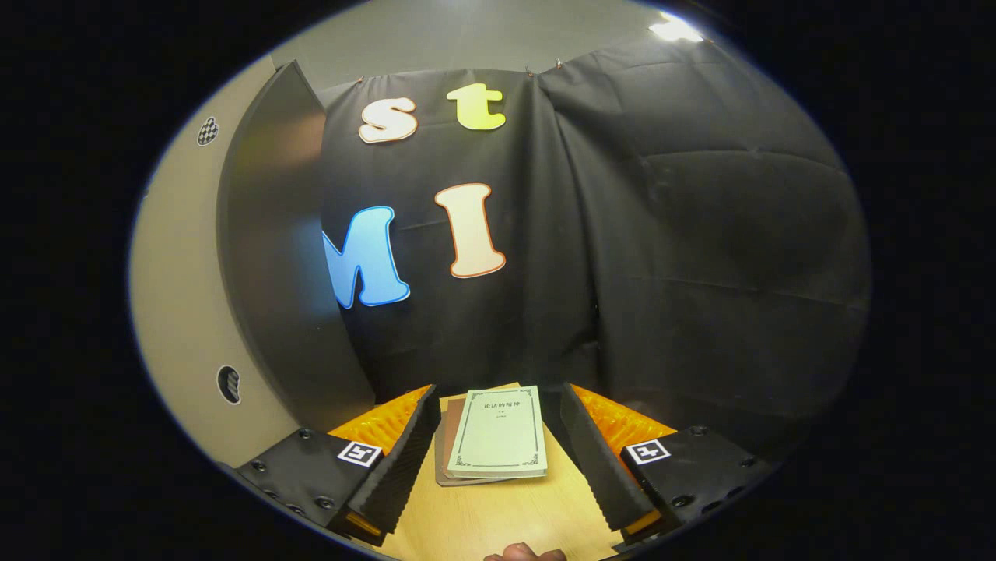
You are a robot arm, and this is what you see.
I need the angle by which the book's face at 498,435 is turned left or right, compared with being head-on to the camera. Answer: left by 11°
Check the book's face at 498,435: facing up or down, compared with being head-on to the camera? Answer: up
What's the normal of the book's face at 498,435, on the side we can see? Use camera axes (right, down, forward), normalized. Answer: [-0.16, -0.95, -0.26]
